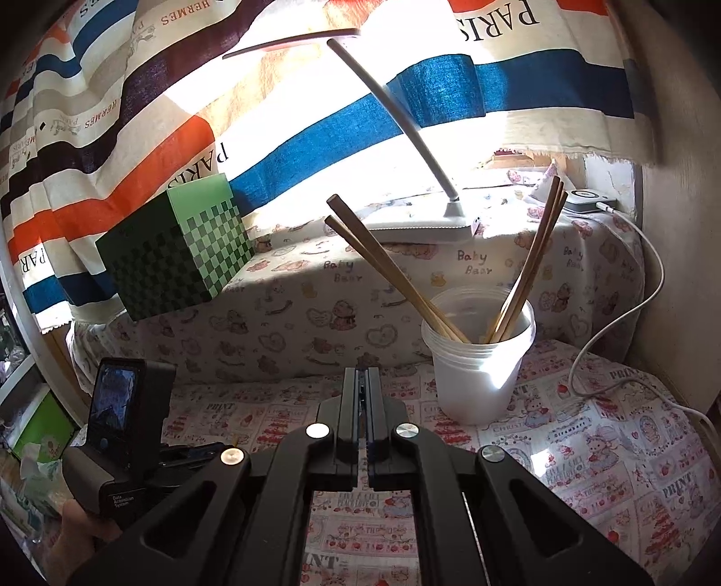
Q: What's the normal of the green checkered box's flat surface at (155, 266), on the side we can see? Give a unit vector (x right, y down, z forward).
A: [-0.04, 0.50, -0.86]
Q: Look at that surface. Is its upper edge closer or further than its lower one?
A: closer
